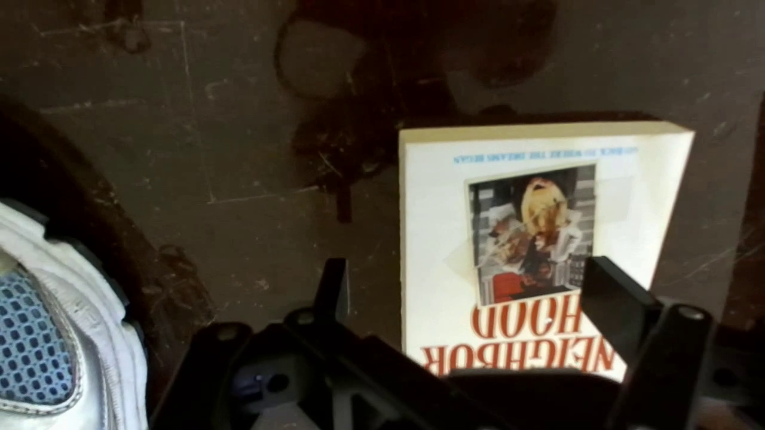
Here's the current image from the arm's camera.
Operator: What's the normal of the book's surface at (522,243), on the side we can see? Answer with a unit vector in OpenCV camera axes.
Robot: (0.04, 0.39, -0.92)
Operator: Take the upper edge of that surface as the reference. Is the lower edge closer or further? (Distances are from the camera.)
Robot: further
